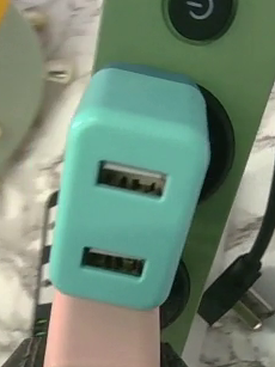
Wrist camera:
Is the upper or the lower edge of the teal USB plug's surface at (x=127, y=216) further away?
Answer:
Lower
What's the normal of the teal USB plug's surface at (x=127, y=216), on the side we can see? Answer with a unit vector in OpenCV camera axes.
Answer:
x=-0.07, y=0.32, z=-0.95
